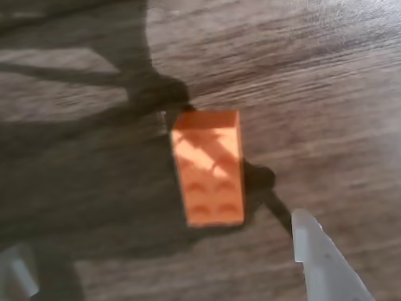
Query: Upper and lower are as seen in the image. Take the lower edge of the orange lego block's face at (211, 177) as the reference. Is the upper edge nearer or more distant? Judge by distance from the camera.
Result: Nearer.
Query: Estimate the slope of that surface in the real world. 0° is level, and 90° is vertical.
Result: 1°.
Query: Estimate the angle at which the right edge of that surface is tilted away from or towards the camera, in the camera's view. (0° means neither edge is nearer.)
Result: 5° towards.
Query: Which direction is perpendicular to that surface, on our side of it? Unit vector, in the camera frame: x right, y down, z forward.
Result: [-0.11, 0.51, -0.85]
